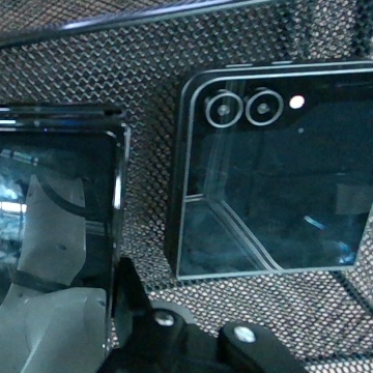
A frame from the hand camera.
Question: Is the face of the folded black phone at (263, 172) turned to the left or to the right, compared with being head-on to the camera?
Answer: to the right

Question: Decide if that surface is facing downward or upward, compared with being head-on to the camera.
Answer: downward

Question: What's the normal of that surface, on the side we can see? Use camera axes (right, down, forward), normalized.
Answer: [0.31, 0.51, -0.80]

